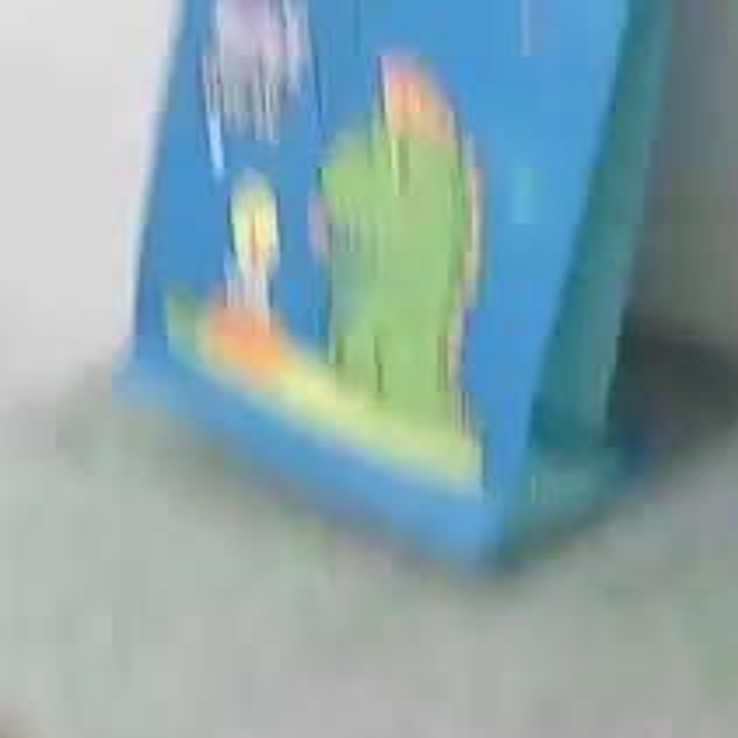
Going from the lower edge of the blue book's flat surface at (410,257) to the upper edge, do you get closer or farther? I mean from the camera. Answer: Farther
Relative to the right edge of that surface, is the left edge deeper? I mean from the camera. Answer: Yes
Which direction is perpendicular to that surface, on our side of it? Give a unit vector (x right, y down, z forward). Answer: (-0.74, -0.07, -0.66)
